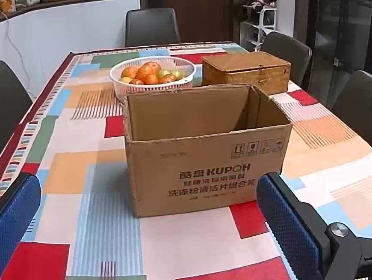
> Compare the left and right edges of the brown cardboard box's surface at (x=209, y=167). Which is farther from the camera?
the right edge
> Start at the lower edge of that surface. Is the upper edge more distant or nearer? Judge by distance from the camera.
nearer
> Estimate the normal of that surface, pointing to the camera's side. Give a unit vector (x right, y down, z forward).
(0.18, 0.59, -0.79)
